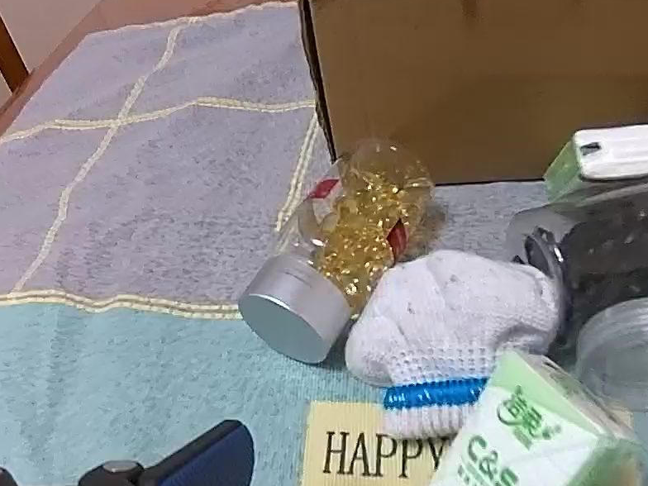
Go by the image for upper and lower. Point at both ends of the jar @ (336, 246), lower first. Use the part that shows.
(270, 345) and (405, 149)
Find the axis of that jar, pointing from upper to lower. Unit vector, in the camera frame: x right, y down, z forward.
x=-0.48, y=0.67, z=-0.57
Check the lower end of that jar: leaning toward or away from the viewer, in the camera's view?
Toward
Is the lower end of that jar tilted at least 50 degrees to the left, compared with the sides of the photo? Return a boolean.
False
